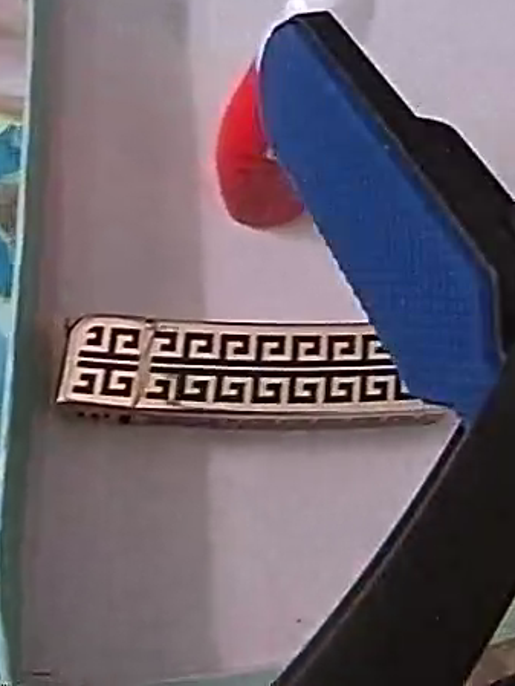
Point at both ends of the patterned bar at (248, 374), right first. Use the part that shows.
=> (436, 370) and (59, 361)
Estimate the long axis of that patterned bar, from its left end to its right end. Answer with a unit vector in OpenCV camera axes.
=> x=0.98, y=0.08, z=0.17
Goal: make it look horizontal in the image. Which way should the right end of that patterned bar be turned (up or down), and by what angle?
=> turn it 1° up
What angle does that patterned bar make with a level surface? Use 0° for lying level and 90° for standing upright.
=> 0°
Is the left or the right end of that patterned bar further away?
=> the right end
